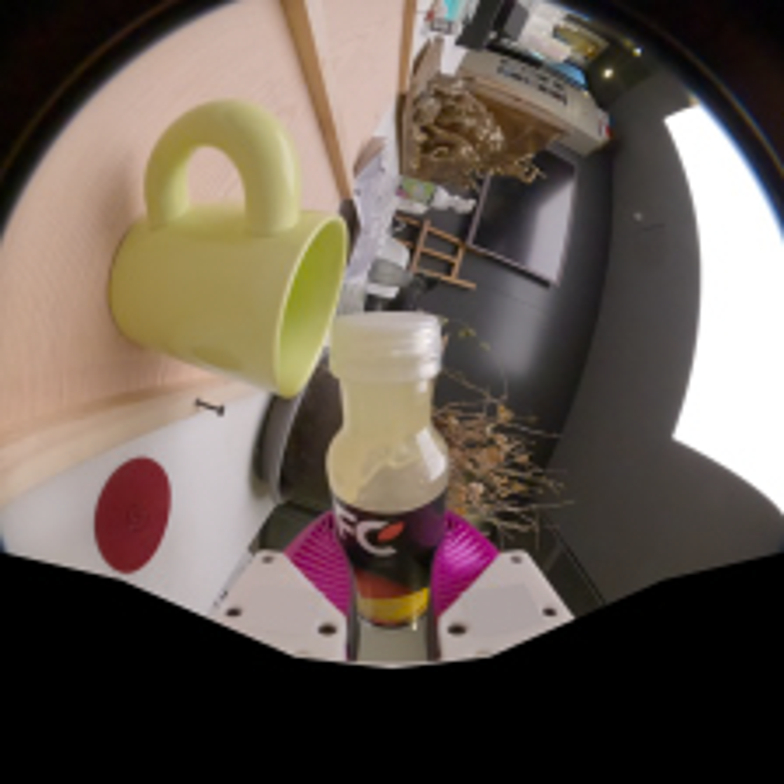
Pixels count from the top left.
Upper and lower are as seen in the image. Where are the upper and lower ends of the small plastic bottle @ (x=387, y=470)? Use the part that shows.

(x=387, y=312) and (x=388, y=625)

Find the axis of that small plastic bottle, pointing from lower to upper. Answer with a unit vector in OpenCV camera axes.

(0.00, -0.98, -0.22)

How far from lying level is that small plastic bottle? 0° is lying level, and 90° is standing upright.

17 degrees

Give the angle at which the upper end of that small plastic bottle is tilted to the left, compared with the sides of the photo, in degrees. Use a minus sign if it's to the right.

0

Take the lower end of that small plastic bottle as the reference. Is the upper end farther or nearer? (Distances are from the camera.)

Nearer

